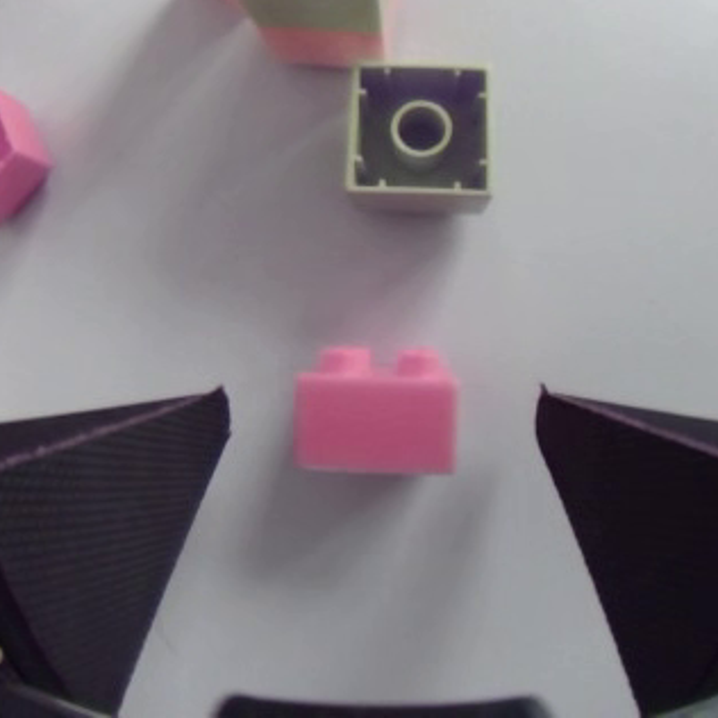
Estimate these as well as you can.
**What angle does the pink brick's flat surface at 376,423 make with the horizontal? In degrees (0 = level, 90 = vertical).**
1 degree

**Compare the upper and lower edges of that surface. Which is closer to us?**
the upper edge

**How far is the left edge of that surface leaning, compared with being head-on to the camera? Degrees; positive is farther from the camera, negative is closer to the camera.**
4

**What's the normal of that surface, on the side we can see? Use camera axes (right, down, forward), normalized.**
[-0.11, 0.09, -0.99]

